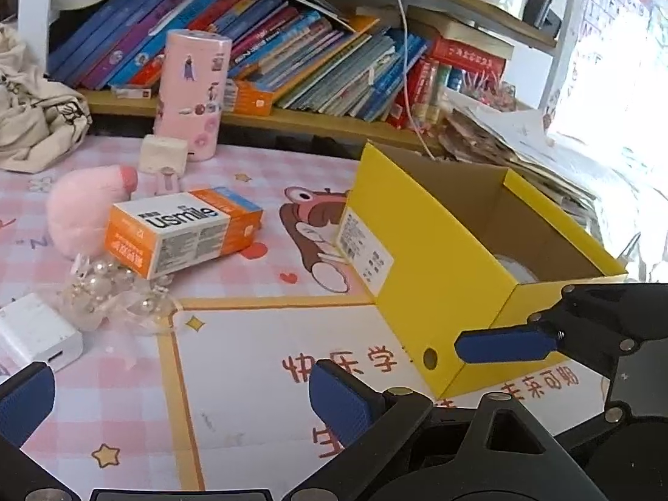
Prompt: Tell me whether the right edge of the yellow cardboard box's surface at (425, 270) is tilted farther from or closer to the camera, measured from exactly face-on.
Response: Closer.

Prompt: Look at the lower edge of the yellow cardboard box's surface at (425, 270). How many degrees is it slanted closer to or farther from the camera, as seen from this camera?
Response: Farther by 1°.

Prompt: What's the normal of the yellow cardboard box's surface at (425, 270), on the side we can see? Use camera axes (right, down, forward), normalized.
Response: [-0.85, -0.01, -0.53]

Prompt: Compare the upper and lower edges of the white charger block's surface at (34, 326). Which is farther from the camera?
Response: Upper.

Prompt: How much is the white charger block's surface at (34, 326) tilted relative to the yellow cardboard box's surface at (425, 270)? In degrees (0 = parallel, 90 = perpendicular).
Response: 89°.

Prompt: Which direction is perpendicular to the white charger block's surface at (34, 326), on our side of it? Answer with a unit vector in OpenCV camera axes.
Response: [0.31, -0.79, -0.52]

